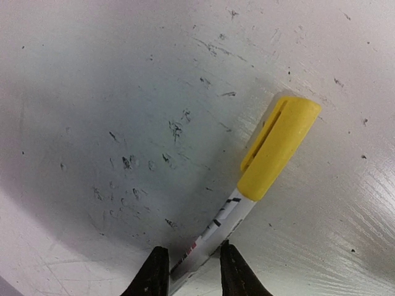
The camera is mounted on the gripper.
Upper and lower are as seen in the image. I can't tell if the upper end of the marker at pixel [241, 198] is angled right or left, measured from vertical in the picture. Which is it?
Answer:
Right.
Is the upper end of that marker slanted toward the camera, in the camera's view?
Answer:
Yes.
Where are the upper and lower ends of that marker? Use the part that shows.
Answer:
[305, 96] and [166, 292]
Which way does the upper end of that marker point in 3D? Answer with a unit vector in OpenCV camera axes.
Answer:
(0.47, -0.84, -0.27)
